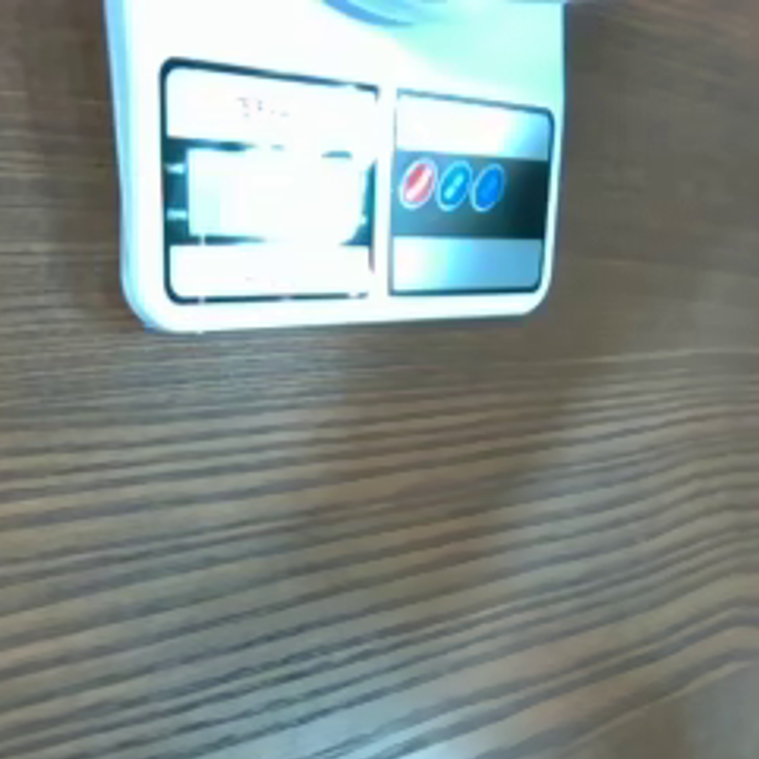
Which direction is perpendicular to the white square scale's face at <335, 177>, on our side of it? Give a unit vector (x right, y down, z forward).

x=0.66, y=0.11, z=-0.74

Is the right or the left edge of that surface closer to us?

Left.

